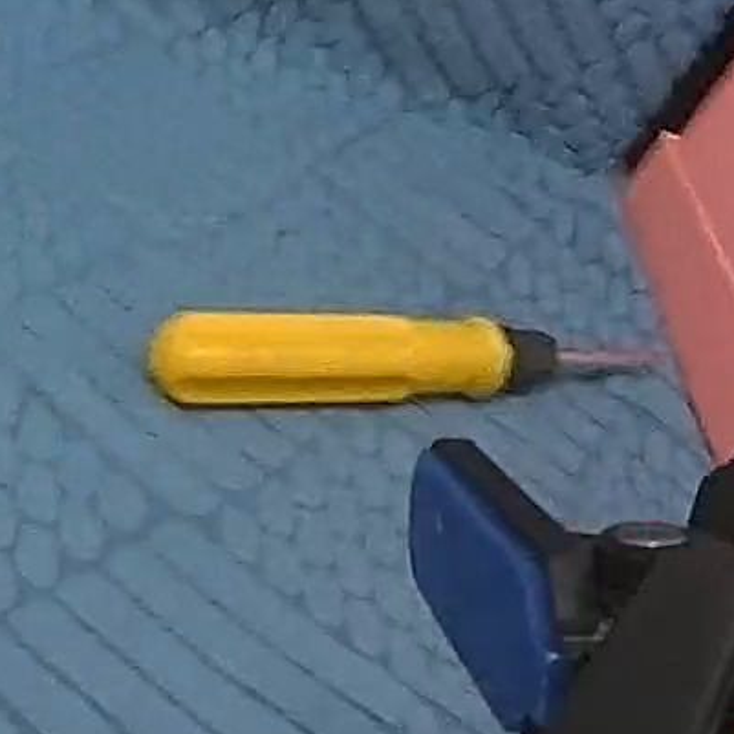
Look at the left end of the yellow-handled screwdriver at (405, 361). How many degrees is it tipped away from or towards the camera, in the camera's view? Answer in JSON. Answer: {"direction": "towards", "degrees": 44}
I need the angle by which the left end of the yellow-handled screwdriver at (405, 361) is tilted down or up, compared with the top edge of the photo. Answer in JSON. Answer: {"direction": "none", "degrees": 0}
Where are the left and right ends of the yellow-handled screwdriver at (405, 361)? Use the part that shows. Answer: (147, 357) and (663, 360)
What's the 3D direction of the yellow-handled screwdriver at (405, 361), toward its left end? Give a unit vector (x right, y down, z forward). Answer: x=-0.77, y=-0.01, z=-0.64
